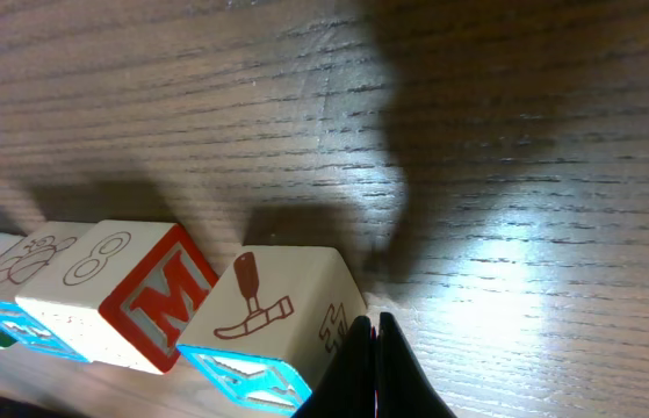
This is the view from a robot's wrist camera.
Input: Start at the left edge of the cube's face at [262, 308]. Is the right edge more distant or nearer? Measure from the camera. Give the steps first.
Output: Normal (right, down, forward): x=-0.25, y=-0.74, z=-0.62
Result: nearer
